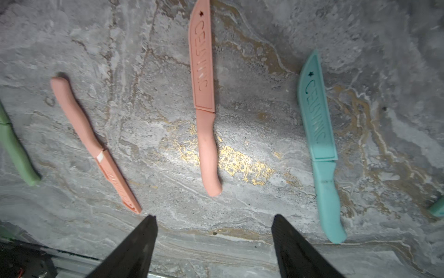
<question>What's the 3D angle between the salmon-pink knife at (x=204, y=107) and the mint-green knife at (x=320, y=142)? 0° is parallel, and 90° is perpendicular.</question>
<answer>15 deg</answer>
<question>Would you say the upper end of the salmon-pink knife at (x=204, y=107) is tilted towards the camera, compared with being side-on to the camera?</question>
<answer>Yes</answer>
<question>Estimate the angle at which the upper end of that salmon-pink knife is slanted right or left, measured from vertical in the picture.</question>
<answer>Left by 4 deg</answer>
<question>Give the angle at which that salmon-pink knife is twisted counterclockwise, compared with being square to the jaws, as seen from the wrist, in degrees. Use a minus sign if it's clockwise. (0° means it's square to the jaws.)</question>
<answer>3</answer>
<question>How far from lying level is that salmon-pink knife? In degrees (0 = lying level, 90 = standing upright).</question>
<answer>2 deg</answer>
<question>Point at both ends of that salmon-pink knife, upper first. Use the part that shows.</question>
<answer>(x=197, y=0) and (x=210, y=196)</answer>
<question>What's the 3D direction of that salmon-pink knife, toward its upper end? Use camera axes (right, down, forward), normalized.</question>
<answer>[-0.04, -0.95, -0.30]</answer>
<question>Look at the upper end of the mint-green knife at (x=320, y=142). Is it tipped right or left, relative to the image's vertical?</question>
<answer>Left</answer>
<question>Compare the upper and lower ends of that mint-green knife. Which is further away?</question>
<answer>Lower</answer>
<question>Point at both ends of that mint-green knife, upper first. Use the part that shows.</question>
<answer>(x=306, y=53) and (x=335, y=243)</answer>
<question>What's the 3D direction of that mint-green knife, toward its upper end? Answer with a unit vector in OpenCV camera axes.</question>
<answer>[-0.28, -0.93, -0.24]</answer>
